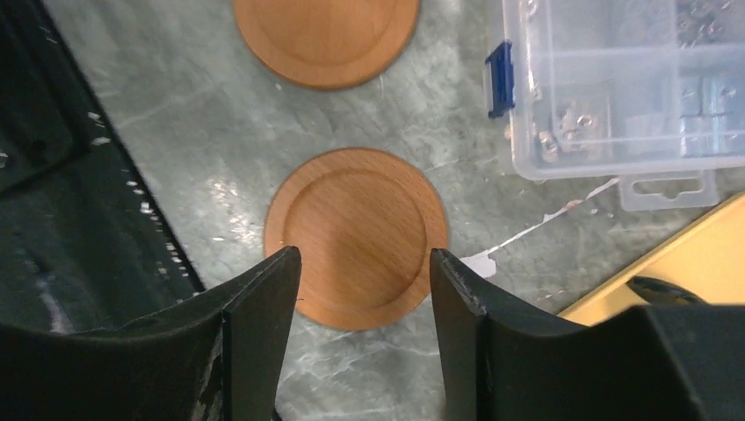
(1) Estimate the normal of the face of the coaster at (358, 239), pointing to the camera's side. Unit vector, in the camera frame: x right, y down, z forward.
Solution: [0.02, 0.02, -1.00]
